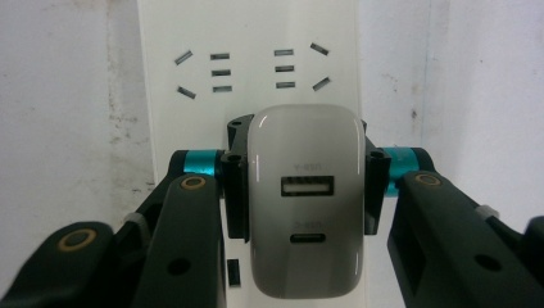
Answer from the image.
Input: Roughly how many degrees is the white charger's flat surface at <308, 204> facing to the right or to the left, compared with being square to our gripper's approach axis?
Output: 4° to the left
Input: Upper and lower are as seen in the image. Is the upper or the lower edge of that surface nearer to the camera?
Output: The upper edge
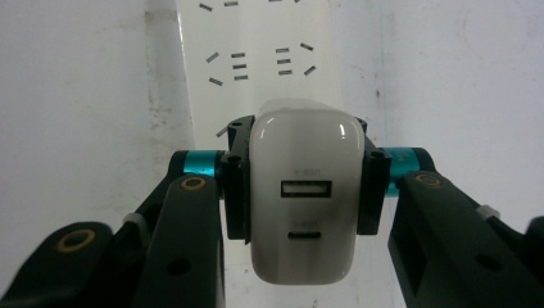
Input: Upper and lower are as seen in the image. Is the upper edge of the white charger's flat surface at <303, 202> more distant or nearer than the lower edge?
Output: Nearer
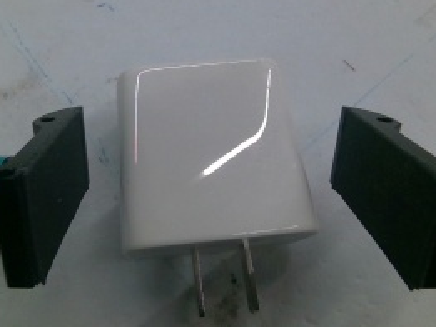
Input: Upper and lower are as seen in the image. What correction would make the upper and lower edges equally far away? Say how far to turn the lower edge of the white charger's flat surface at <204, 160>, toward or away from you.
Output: Turn it 19° away from me
